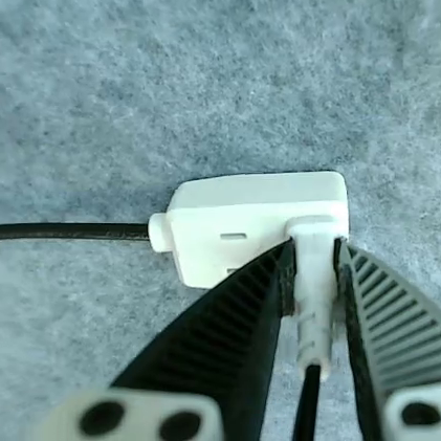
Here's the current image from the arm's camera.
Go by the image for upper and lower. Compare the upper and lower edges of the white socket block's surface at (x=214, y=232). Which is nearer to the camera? upper
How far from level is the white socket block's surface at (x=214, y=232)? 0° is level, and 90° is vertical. 10 degrees
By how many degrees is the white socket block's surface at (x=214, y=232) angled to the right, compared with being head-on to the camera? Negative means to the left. -14
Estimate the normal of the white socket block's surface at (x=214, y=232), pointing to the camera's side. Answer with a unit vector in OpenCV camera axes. (-0.18, 0.62, -0.76)
